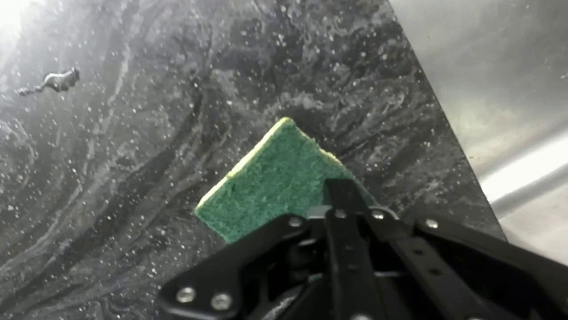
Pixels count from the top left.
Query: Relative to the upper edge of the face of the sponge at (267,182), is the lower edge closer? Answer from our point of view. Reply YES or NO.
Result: NO
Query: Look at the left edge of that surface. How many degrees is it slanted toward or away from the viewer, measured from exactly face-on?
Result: 0°
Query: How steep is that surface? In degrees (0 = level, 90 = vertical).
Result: 2°
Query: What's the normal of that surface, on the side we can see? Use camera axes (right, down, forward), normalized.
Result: (0.04, 0.29, -0.96)
